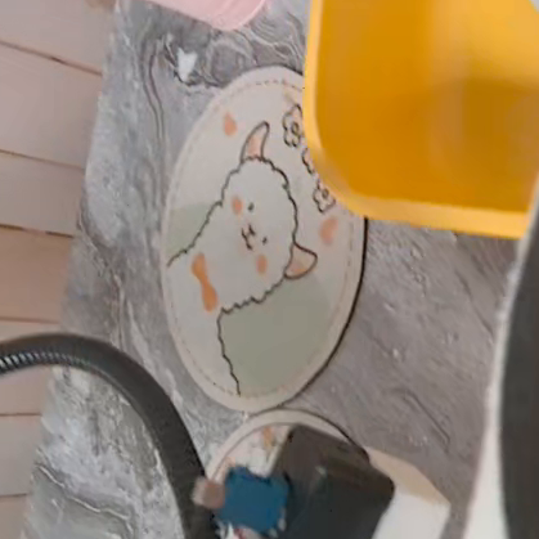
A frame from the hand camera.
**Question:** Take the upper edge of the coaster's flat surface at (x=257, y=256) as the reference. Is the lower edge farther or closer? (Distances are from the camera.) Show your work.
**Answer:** Normal (right, down, forward): (-0.79, -0.09, -0.60)
Result: Closer.

